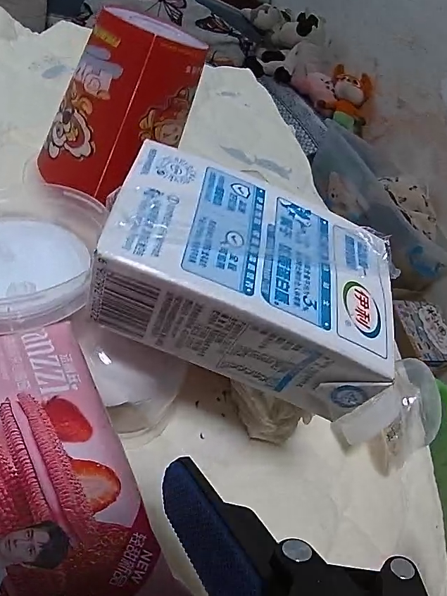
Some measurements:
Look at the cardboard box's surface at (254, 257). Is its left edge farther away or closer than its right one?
Closer
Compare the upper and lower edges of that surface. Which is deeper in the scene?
Upper
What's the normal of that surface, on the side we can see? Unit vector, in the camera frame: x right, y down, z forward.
x=0.33, y=-0.54, z=-0.78
